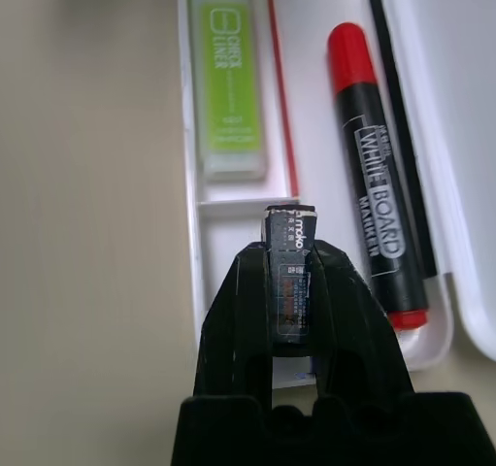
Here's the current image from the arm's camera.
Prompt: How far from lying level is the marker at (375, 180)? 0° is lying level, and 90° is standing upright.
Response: 1°

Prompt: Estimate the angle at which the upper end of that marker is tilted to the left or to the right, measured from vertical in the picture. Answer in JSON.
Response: {"direction": "left", "degrees": 12}

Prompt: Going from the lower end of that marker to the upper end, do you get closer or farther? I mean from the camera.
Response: farther

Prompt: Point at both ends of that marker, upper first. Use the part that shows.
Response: (342, 24) and (406, 329)

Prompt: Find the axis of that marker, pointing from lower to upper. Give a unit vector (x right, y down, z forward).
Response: [-0.12, -0.96, 0.24]

